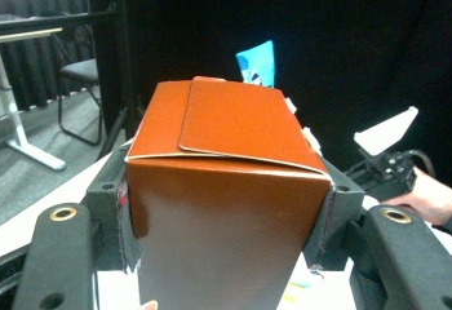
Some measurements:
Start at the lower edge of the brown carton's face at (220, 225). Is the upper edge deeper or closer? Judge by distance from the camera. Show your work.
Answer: Normal (right, down, forward): [0.08, 0.49, -0.87]
Result: closer
